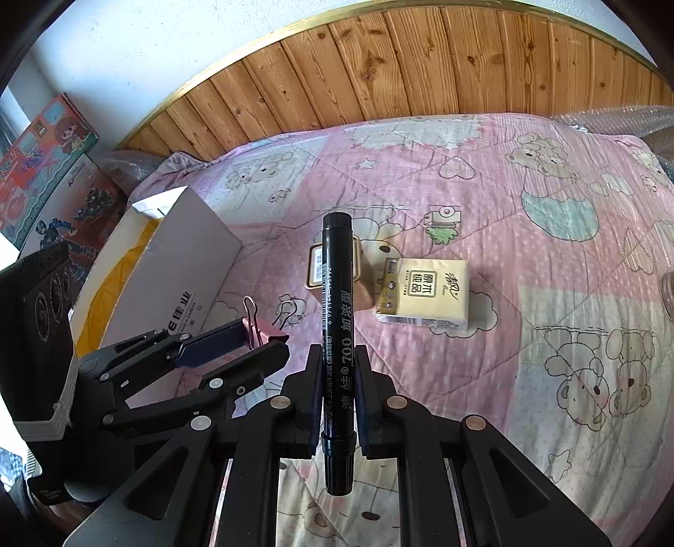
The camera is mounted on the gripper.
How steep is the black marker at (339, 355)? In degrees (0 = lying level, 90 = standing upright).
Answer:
19 degrees
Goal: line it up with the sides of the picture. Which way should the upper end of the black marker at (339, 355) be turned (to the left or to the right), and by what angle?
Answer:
turn it to the right by 1 degree
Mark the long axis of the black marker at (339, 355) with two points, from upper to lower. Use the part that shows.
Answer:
(336, 212) and (341, 496)
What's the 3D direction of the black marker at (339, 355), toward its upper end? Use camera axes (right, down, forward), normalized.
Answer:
x=-0.02, y=-0.98, z=0.22
